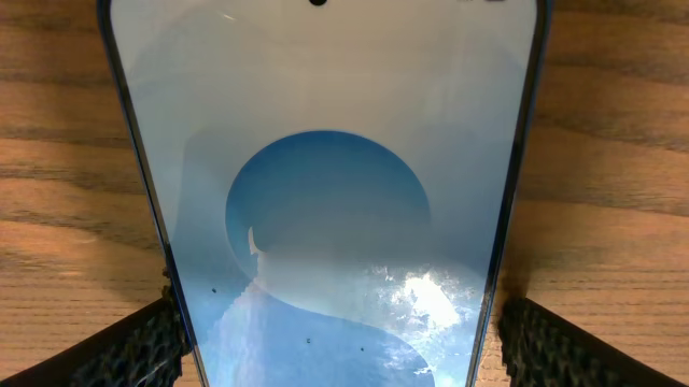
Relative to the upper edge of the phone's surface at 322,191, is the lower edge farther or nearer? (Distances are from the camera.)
farther
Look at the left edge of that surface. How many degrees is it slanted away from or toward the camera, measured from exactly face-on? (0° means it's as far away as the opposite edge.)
away by 5°
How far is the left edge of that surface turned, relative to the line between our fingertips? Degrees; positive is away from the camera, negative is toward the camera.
1
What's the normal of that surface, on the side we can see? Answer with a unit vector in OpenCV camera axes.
x=-0.02, y=0.43, z=-0.90
